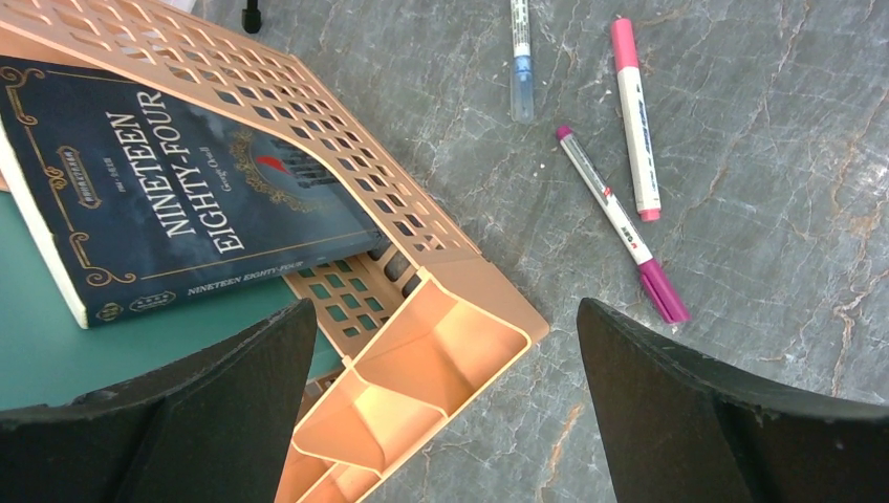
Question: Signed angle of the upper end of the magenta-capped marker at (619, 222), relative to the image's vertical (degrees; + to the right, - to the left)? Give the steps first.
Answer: Ends: upper (560, 127); lower (682, 322)
Result: -32

